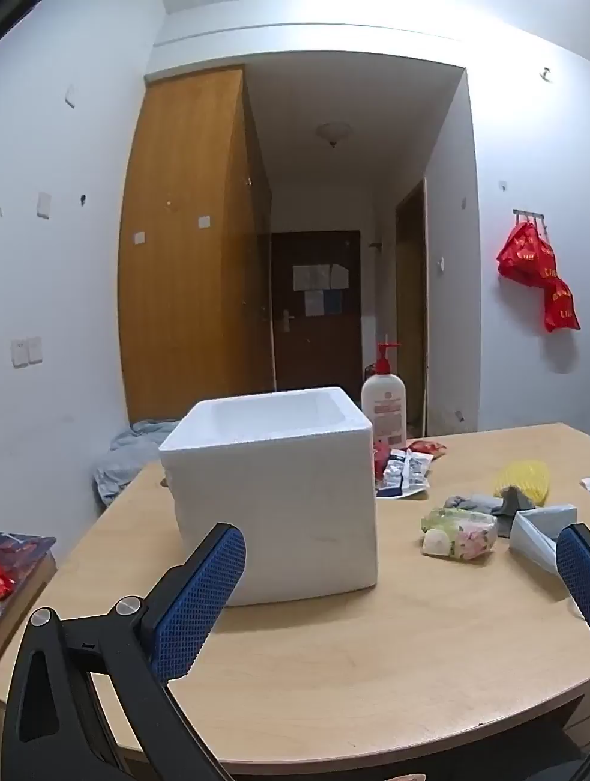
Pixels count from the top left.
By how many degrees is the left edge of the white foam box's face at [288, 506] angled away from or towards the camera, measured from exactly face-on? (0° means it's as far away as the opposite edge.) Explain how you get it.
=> Normal (right, down, forward): x=0.08, y=0.18, z=-0.98
Result: 5° towards.
